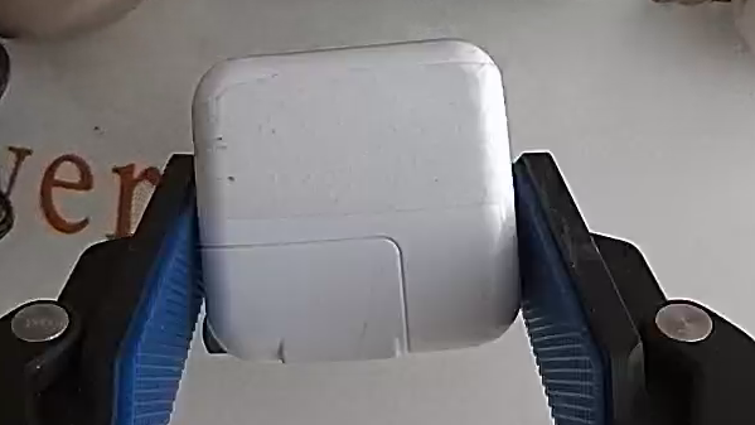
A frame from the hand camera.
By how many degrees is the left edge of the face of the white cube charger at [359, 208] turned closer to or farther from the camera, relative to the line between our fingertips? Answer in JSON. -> {"direction": "none", "degrees": 0}
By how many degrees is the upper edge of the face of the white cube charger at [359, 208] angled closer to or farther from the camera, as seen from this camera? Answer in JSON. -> {"direction": "closer", "degrees": 2}
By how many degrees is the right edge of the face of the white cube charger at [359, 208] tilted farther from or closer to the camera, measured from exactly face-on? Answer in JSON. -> {"direction": "farther", "degrees": 1}
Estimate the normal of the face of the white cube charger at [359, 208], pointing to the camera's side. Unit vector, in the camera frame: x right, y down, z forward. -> [0.03, 0.03, -1.00]
